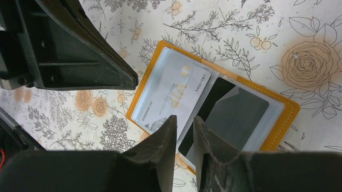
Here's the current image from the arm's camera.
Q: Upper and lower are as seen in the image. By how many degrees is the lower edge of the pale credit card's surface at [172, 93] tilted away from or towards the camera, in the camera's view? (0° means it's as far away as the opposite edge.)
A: Towards the camera by 7°
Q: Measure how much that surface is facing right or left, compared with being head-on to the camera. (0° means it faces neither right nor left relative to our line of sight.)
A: Left by 32°
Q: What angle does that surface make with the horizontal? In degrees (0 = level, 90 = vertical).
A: 0°
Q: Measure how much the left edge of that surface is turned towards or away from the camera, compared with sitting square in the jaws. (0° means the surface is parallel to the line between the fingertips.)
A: Away from the camera by 27°
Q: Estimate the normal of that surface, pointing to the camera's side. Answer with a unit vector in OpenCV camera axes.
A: (-0.53, -0.10, -0.85)
